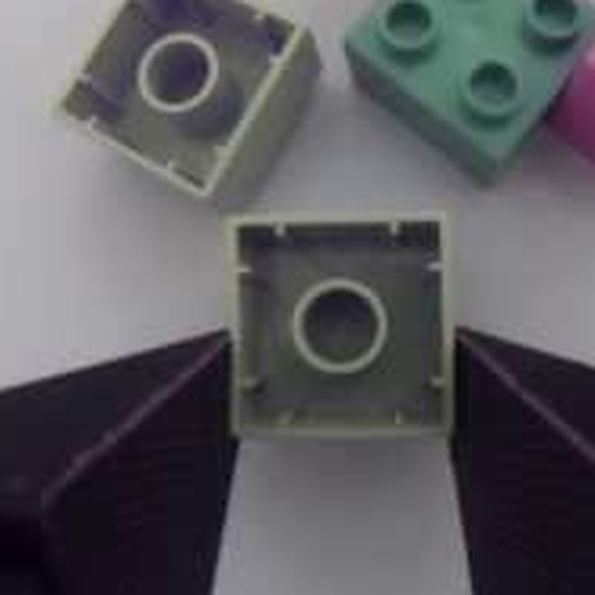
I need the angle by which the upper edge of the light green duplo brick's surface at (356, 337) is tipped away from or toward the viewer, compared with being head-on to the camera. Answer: 5 deg toward the viewer
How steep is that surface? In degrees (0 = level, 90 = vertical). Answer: 5 deg
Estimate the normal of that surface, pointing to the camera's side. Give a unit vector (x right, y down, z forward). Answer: x=-0.13, y=0.04, z=-0.99
